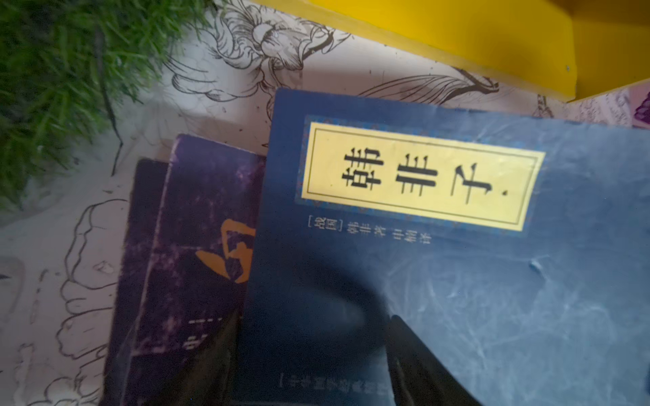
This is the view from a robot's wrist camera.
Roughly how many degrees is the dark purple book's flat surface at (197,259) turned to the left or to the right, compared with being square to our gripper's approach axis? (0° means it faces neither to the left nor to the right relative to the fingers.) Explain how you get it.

Normal (right, down, forward): [0.59, 0.10, -0.80]
Fingers: [-0.06, -0.47, 0.88]
Result: 34 deg to the right

